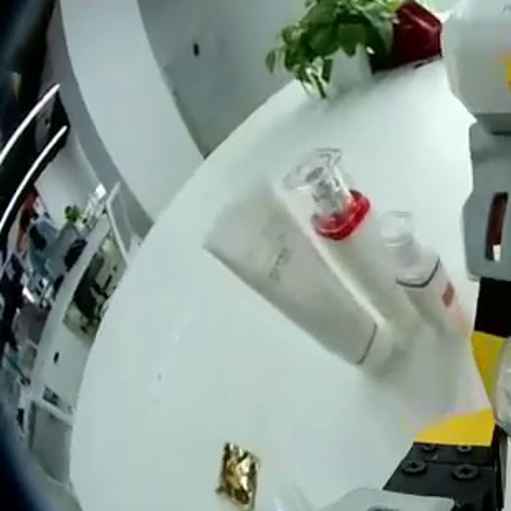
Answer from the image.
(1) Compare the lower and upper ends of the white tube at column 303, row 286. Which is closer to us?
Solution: upper
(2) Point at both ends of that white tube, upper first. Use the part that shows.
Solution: column 234, row 200 and column 382, row 364
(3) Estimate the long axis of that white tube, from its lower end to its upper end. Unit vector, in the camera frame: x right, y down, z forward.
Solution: (-0.63, -0.66, -0.41)
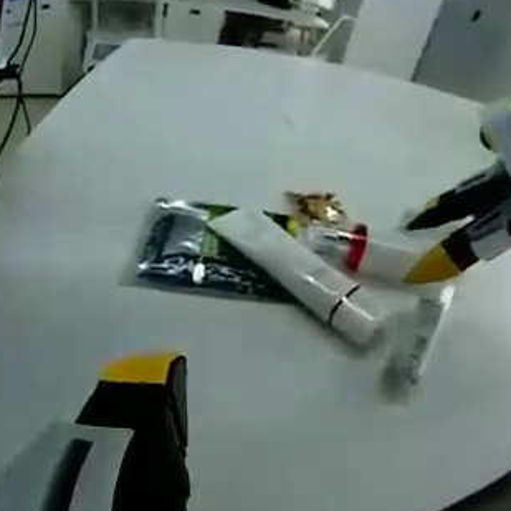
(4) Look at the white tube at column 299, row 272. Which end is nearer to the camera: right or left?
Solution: right
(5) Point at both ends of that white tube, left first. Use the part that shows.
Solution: column 223, row 205 and column 379, row 334
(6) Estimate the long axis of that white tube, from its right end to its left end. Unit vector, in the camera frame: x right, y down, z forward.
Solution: (-0.62, -0.55, 0.56)
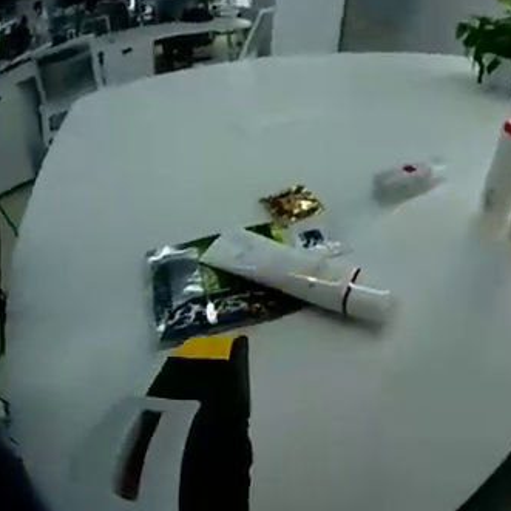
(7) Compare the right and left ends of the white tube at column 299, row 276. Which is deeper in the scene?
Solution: left
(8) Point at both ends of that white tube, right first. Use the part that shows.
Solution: column 393, row 308 and column 208, row 236
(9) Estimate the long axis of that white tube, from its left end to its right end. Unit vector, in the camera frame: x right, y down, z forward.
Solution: (0.79, 0.30, -0.54)
